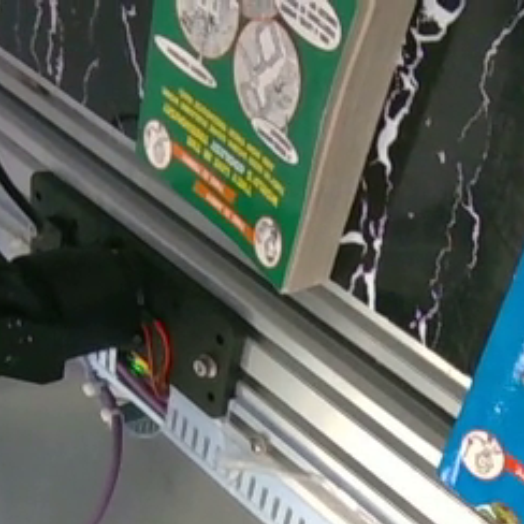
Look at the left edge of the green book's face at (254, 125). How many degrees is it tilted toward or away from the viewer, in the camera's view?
Away from the viewer by 51 deg
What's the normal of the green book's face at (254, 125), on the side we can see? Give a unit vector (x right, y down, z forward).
x=-0.77, y=0.14, z=-0.62
